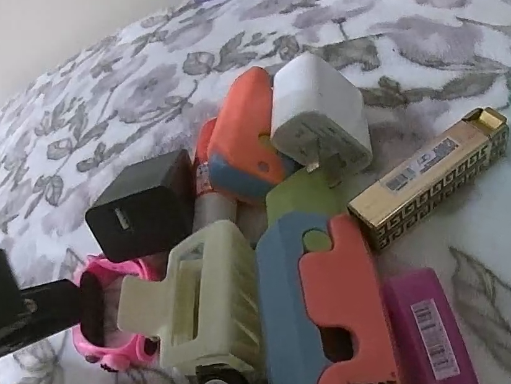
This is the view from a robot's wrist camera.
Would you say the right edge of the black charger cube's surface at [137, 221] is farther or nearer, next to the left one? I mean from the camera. Nearer
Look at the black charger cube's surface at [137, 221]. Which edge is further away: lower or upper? Lower
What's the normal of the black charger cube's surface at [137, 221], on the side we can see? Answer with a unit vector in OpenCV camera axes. [-0.08, 0.34, -0.94]
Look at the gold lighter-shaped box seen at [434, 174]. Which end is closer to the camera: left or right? Left
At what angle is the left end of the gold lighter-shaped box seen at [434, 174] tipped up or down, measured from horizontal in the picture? Down by 39°
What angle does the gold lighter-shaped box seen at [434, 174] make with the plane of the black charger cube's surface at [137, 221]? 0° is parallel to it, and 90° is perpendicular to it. 22°
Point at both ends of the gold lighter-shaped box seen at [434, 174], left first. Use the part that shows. [363, 233] and [505, 117]
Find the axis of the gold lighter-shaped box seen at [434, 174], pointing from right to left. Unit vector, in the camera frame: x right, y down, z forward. [-0.76, 0.64, -0.10]
